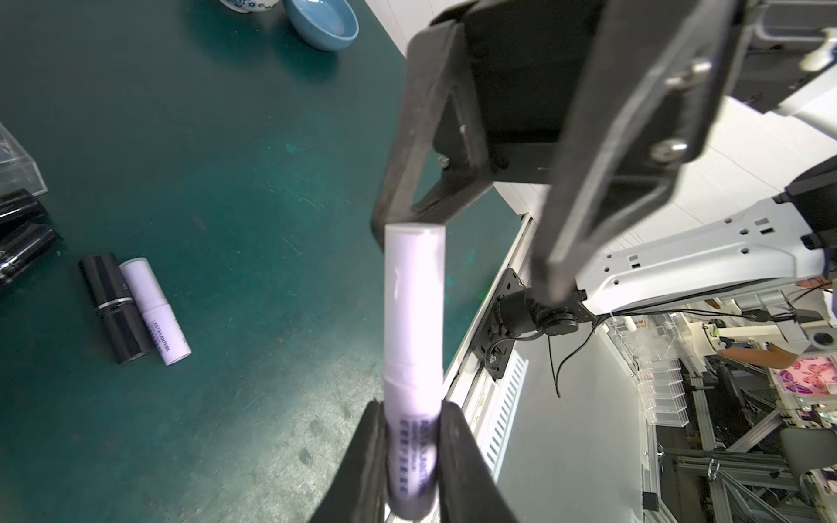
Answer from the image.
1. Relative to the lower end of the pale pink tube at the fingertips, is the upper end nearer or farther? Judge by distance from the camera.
nearer
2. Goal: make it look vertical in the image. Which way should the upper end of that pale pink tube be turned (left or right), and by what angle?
0°
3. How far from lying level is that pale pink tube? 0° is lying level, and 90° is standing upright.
25°
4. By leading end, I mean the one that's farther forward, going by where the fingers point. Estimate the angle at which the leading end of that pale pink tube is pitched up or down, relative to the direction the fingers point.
67° up
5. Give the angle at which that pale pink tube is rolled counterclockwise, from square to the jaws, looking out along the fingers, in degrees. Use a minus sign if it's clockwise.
-1
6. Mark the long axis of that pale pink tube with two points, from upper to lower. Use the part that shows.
(413, 223) and (410, 520)
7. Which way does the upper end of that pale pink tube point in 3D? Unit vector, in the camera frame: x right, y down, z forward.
[0.01, -1.00, -0.10]
